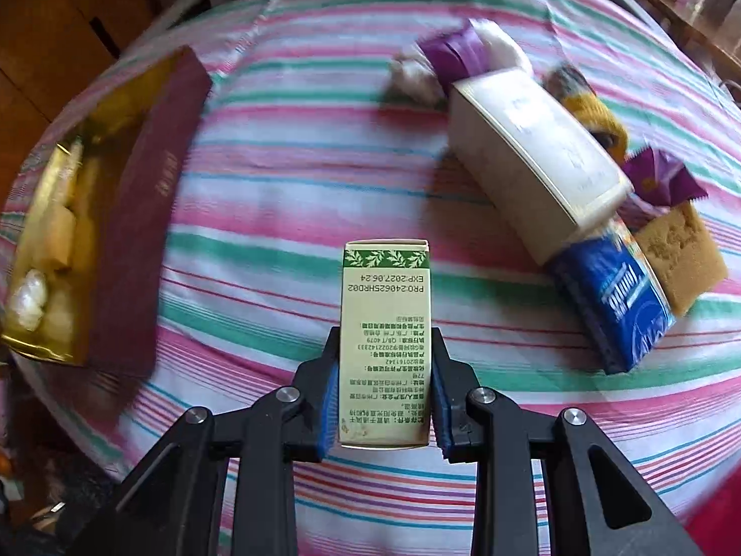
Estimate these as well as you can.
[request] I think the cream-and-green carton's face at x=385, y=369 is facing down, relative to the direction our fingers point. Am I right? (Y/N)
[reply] N
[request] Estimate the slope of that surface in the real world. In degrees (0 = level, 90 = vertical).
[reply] 5°
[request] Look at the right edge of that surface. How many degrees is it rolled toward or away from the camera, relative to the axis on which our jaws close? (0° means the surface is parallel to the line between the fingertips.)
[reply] toward by 2°
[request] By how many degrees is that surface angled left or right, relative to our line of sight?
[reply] left by 2°
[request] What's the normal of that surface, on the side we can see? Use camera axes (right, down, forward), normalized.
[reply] x=-0.07, y=-0.33, z=-0.94
